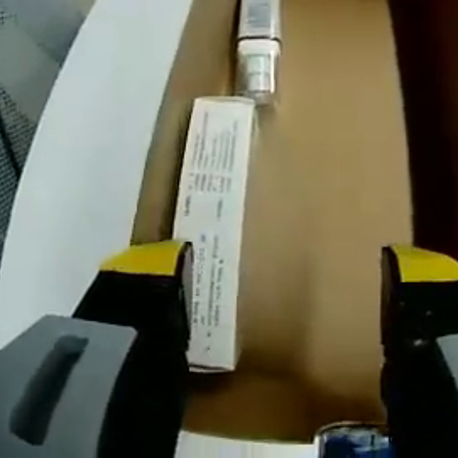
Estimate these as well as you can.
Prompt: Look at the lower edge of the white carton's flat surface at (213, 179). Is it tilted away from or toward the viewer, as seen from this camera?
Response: Toward.

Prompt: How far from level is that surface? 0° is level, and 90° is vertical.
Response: 3°.

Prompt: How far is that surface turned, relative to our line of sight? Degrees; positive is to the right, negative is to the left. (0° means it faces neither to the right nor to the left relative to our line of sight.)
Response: -5

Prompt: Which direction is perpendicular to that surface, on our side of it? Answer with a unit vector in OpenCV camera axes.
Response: [-0.05, -0.16, -0.99]

